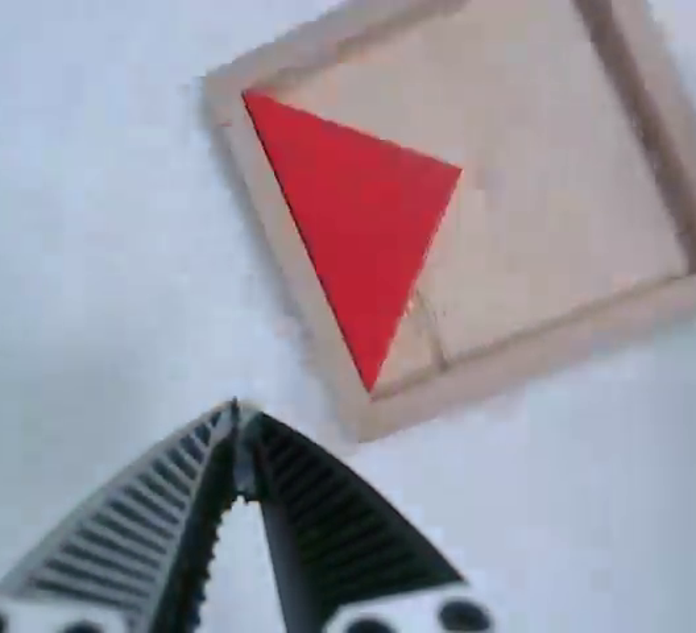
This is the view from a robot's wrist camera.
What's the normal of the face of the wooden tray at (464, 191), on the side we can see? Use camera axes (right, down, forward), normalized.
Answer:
x=0.01, y=0.08, z=-1.00
